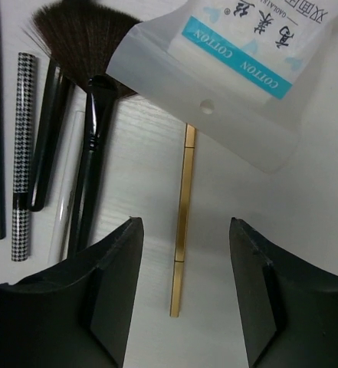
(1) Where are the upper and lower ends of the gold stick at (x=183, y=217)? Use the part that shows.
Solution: (x=191, y=124) and (x=174, y=317)
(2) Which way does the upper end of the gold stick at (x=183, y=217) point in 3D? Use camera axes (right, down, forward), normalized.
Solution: x=0.08, y=-0.98, z=-0.17
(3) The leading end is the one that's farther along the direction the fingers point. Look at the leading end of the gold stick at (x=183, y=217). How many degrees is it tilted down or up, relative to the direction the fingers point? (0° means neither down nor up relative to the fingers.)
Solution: up by 50°
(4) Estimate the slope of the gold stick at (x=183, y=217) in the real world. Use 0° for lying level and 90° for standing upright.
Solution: 0°
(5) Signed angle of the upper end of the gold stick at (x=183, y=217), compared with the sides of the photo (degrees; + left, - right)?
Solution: -5
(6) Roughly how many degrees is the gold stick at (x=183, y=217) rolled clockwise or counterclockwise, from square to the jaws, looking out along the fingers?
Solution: clockwise by 7°
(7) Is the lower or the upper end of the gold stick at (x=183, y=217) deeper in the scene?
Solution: the lower end
